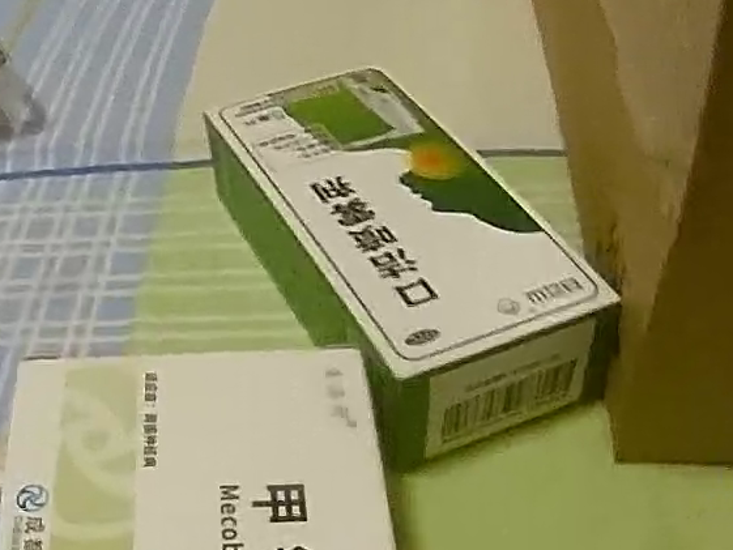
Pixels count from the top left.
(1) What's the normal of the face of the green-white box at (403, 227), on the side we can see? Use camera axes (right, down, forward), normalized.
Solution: (-0.02, -0.75, -0.66)
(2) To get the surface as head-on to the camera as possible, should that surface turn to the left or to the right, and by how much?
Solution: 0°.
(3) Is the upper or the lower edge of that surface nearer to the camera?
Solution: The lower edge.
